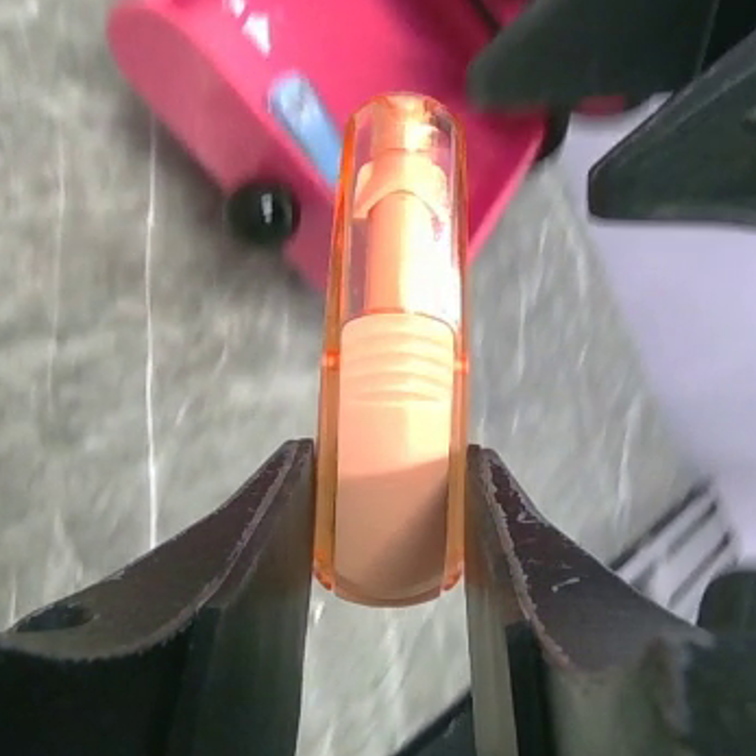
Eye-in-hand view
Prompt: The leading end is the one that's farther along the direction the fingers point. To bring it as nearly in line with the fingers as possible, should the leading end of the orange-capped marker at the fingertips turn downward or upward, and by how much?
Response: Turn it down by 29 deg

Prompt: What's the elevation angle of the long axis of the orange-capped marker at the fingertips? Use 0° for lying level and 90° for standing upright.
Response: 13 deg

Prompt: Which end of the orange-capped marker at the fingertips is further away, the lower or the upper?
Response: Upper

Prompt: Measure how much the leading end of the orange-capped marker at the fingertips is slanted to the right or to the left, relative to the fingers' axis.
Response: Right by 1 deg

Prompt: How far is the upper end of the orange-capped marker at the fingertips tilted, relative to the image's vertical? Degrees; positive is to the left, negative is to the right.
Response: -2

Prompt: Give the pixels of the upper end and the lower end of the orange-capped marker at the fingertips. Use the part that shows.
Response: [399, 95] and [384, 604]

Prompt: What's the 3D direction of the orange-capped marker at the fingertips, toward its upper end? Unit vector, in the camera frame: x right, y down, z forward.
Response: (0.03, -0.99, 0.16)

